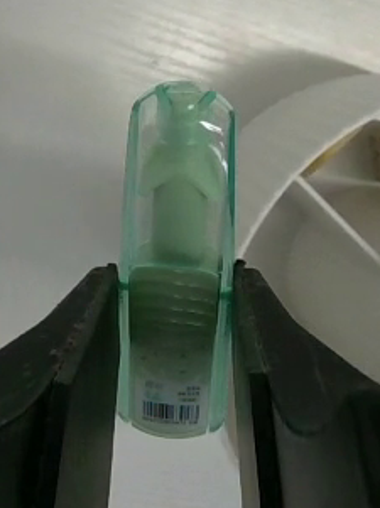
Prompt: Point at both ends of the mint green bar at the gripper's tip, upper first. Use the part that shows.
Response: (190, 81) and (164, 437)

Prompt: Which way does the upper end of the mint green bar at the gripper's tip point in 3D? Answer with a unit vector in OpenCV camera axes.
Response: x=0.07, y=-0.92, z=-0.40

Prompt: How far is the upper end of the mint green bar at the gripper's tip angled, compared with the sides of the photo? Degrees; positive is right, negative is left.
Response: 4

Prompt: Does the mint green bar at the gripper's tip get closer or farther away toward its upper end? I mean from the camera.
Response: Closer.

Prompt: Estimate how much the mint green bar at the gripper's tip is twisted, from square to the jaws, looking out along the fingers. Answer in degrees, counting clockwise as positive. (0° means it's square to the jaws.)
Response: 6

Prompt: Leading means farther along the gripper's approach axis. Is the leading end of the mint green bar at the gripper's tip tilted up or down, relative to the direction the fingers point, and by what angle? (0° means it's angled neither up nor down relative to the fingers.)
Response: Up by 59°.

